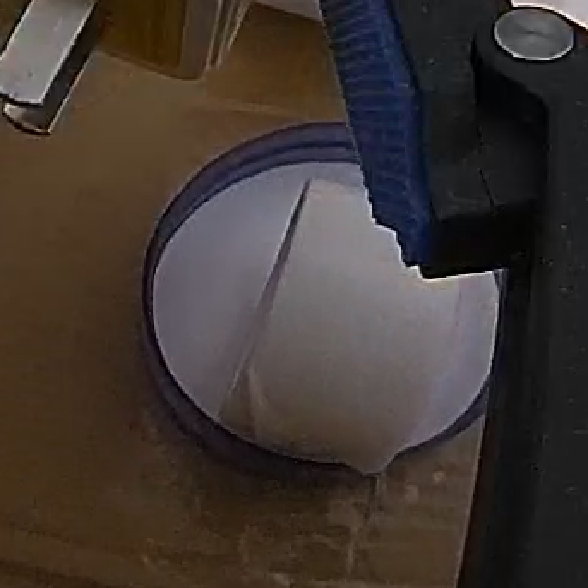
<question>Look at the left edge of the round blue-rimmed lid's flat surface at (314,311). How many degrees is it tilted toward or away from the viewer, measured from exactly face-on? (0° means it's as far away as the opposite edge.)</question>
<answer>11 degrees toward.</answer>
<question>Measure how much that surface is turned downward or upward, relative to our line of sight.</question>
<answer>12 degrees up.</answer>
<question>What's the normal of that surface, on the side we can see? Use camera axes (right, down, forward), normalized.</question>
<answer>(0.16, -0.23, -0.96)</answer>
